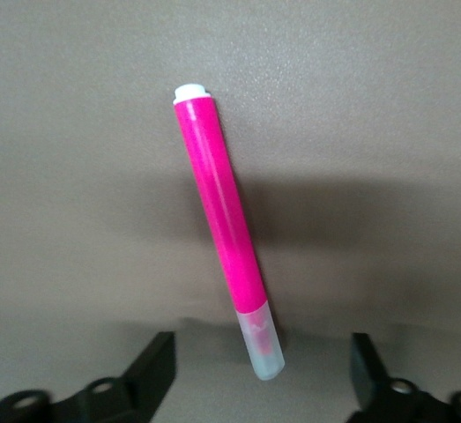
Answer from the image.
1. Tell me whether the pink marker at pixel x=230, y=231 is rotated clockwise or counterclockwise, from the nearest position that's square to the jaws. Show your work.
Ends: lower x=271, y=379; upper x=191, y=83
Axis, upper to lower (right, down, forward): [0.25, 0.95, 0.21]
Fingers: [0.16, -0.08, 0.98]
Result: counterclockwise
